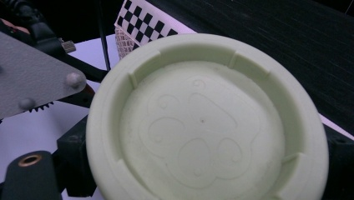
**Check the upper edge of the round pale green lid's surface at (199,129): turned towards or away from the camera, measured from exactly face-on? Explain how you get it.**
Normal (right, down, forward): (0.03, -0.47, -0.88)
Result: away from the camera

